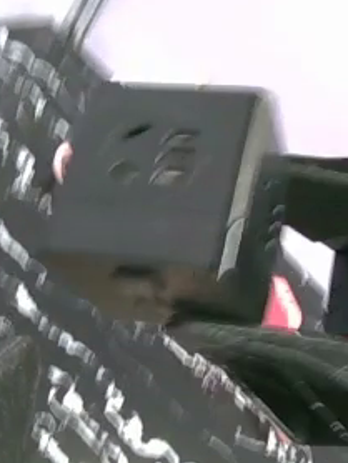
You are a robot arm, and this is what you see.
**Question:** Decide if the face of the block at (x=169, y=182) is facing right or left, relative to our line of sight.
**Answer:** left

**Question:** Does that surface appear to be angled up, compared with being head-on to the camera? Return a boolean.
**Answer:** true

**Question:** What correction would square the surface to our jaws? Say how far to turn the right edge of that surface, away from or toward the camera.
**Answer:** turn it away from the camera by 14°

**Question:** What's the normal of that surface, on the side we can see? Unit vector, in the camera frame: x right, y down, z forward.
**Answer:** (-0.30, -0.35, -0.89)

